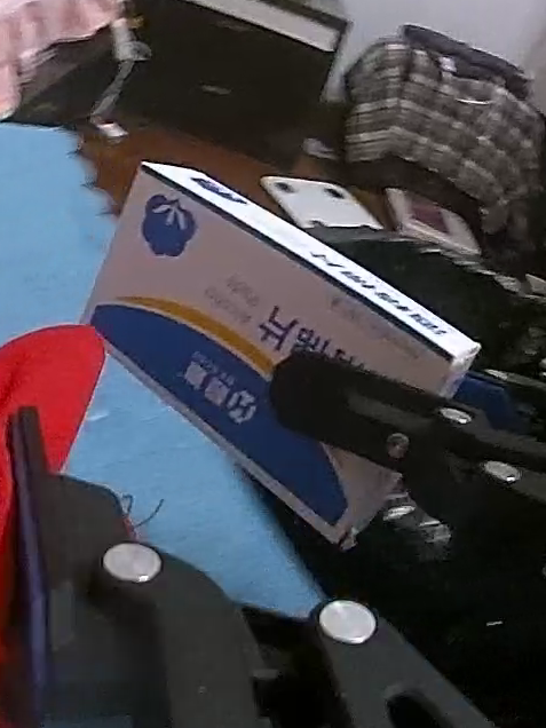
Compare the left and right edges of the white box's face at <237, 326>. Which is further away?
left
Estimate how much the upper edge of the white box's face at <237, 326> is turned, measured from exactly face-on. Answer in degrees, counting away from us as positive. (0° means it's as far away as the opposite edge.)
-7
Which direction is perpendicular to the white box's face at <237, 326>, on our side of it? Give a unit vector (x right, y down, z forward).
(-0.36, 0.16, -0.92)
